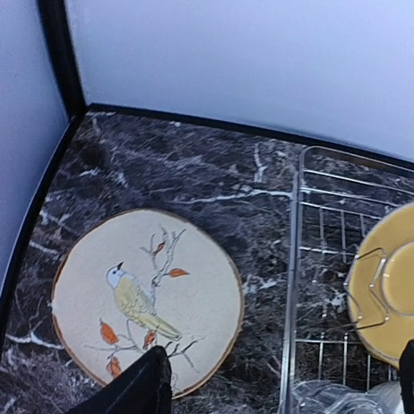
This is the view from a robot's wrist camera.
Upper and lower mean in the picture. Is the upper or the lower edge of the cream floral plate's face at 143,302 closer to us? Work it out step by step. Normal (right, down, forward): [0.06, -0.47, -0.88]
Result: the lower edge
